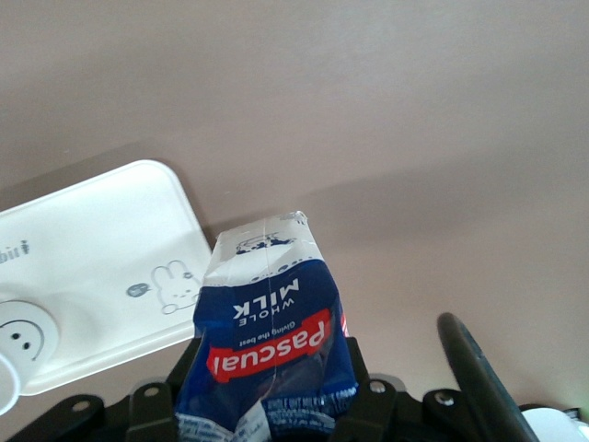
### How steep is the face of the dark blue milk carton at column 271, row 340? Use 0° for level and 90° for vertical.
85 degrees.

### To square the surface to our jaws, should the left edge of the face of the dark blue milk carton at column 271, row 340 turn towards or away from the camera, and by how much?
Turn it towards the camera by 12 degrees.

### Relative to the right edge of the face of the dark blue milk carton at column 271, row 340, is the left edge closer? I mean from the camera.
Nope.

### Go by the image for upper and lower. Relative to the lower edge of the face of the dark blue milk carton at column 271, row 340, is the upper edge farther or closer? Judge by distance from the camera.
Farther.

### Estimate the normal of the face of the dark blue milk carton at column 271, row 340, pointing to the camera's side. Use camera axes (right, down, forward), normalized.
x=-0.22, y=-0.89, z=-0.39

